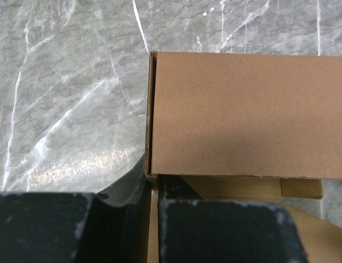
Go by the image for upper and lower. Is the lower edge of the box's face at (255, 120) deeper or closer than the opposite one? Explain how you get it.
Normal (right, down, forward): x=0.00, y=-0.32, z=-0.95
Result: Closer
